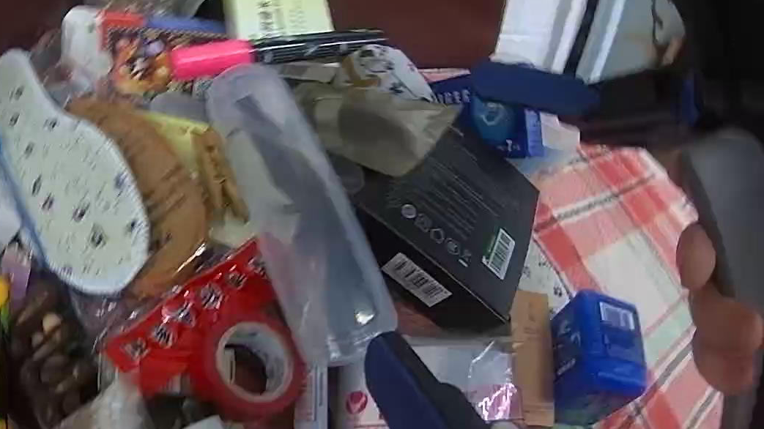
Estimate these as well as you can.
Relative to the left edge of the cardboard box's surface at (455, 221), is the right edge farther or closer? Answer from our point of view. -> farther
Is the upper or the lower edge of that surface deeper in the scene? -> the upper edge
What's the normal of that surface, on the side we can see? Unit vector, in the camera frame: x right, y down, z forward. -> [0.46, -0.47, -0.75]
